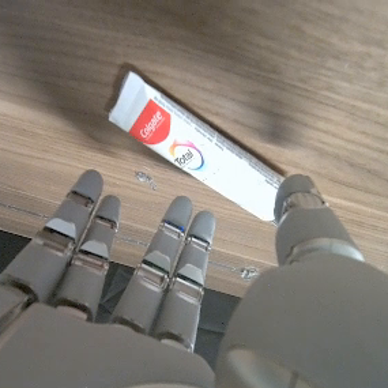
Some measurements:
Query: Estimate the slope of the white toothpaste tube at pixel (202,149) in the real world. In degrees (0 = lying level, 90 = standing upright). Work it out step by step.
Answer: Ends: right (284,204); left (118,93)
Axis, left to right (right, down, forward): [0.82, 0.45, 0.35]
Up: [-0.21, 0.90, -0.39]
Result: 6 degrees
